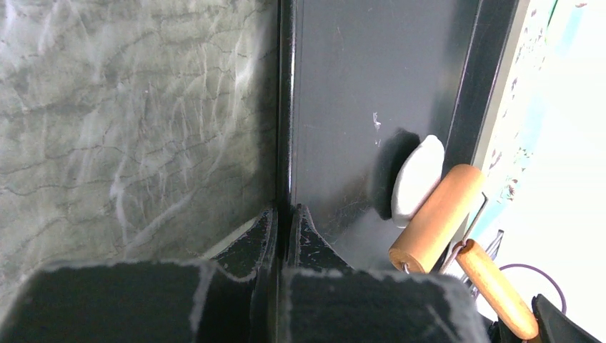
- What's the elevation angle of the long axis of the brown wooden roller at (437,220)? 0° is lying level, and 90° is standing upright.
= 0°
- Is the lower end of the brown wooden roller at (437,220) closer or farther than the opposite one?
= Closer
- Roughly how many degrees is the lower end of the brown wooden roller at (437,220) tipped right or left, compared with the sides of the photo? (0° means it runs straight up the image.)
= Left by 35°
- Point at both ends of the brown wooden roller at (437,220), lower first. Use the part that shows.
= (401,271) and (475,167)
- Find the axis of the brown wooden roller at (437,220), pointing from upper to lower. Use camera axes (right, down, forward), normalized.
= [-0.66, 0.64, -0.38]
